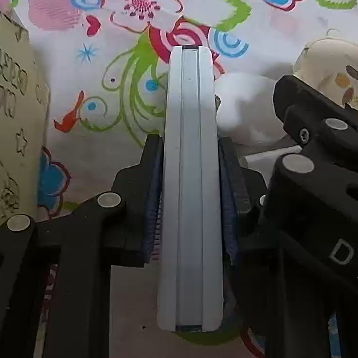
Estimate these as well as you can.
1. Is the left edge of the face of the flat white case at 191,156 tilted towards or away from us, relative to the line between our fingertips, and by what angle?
4° away.
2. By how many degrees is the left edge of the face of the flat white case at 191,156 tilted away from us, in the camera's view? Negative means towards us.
3
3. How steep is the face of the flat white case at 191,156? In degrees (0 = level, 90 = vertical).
11°.
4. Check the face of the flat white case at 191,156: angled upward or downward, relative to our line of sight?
Up.
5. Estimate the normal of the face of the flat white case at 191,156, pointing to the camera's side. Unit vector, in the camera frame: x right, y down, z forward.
x=-0.08, y=-0.39, z=-0.92
